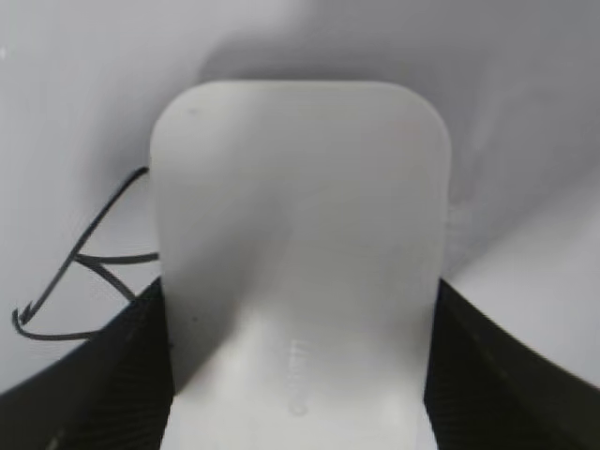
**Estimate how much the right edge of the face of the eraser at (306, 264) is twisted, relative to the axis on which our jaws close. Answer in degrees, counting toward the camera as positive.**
2

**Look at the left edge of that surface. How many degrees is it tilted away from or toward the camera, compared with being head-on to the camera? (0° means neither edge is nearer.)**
0°.

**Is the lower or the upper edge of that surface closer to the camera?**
Upper.

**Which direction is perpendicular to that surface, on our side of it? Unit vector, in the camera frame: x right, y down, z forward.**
[-0.01, 0.26, -0.97]

